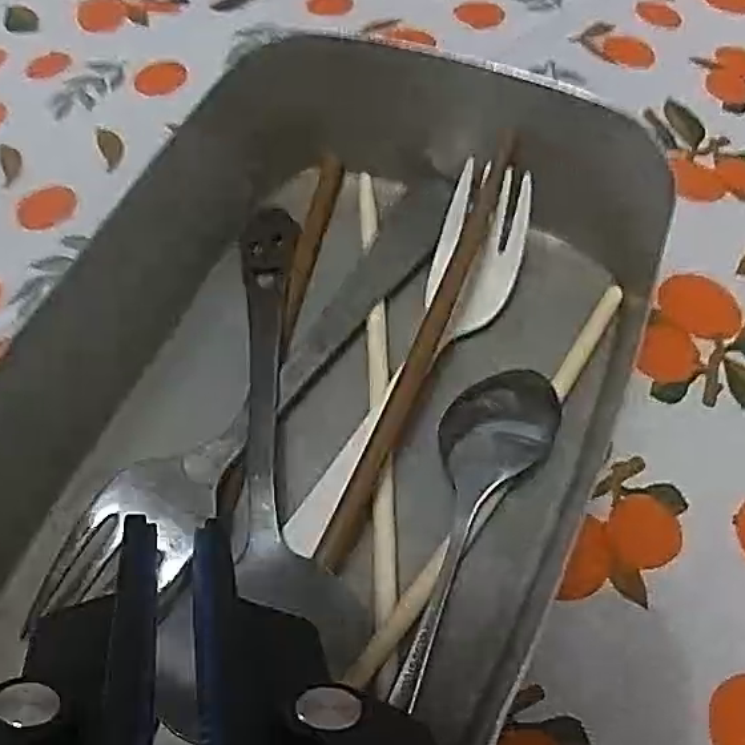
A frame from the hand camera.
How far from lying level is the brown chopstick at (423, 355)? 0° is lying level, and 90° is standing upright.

7 deg

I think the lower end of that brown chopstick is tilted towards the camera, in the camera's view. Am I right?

yes

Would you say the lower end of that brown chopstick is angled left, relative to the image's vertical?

yes

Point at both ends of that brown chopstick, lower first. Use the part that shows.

(323, 566) and (510, 139)

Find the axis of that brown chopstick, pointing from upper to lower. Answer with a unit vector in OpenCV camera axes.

x=-0.40, y=0.83, z=-0.39

